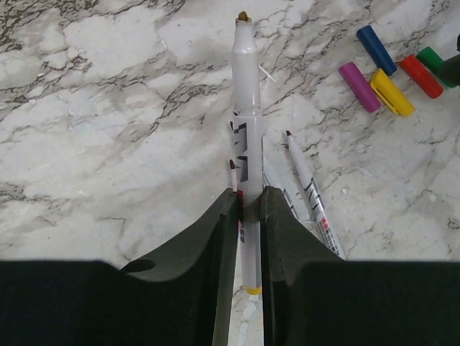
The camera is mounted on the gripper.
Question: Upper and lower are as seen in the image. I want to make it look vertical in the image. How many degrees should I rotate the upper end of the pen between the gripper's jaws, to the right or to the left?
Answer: turn it 2° right

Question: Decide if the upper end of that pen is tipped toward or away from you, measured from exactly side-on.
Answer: toward

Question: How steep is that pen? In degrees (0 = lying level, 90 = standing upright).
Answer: 32°

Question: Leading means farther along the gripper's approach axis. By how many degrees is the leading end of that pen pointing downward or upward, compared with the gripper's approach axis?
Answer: 70° up

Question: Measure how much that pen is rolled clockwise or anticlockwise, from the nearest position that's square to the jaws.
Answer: 0°

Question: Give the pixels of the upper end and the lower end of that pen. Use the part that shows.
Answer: (243,11) and (252,294)

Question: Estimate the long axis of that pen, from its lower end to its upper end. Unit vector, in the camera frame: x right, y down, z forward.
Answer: x=-0.05, y=-0.83, z=-0.55

